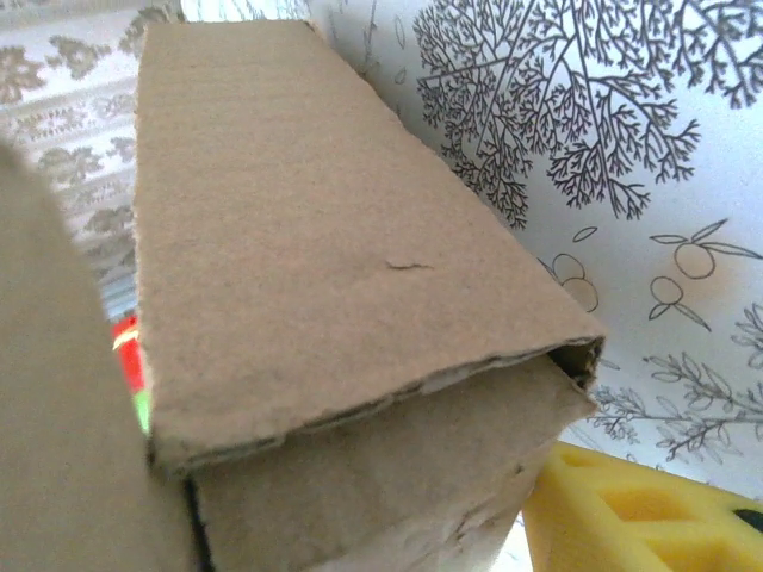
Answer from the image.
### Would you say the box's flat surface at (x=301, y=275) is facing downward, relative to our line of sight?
nope

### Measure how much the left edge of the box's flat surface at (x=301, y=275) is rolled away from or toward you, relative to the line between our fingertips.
6 degrees toward me

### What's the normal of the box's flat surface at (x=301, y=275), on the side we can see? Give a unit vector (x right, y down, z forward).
[0.08, -0.72, -0.69]

